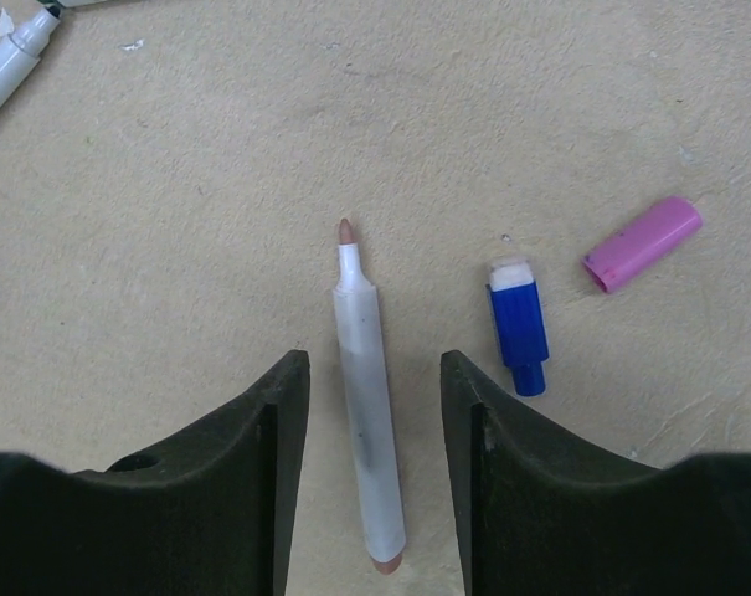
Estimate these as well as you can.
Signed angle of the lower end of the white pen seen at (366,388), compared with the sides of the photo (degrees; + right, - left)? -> 7
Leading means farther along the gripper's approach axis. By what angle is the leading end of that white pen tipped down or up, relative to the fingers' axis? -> 51° up.
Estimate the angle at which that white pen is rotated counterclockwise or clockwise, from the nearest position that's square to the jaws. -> 8° counterclockwise.
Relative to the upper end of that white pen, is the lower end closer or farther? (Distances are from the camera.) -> Farther.
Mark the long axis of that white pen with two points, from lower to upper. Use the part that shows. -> (390,573) and (344,219)
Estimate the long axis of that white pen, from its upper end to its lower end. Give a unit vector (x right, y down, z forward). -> [0.12, 0.97, 0.20]
